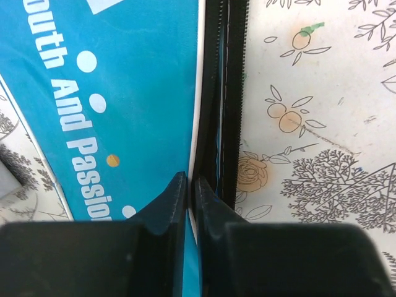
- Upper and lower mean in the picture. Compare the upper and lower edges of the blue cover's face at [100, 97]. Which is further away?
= lower
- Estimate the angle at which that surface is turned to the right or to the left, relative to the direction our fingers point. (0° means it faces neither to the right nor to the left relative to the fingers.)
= 9 deg left
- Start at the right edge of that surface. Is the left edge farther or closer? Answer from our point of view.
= farther
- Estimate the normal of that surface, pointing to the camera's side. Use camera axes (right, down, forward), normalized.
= (-0.13, 0.37, -0.92)
